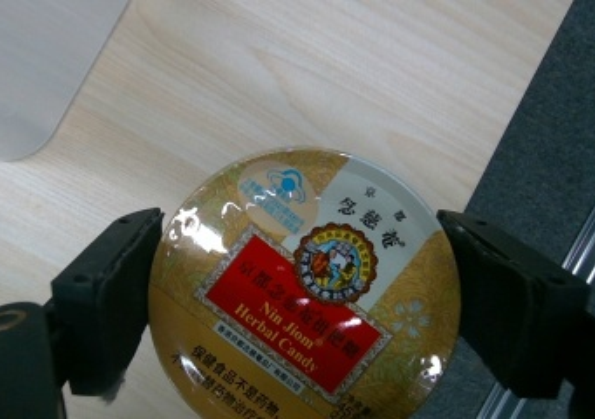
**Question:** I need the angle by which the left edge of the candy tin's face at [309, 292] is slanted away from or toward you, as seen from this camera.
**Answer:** 5° toward.

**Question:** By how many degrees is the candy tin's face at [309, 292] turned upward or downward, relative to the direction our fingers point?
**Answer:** 15° up.

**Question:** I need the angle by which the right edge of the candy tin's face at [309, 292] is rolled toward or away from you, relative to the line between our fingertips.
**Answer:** 2° toward.

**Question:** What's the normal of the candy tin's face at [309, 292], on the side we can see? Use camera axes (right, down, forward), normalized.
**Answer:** [0.06, 0.06, -1.00]

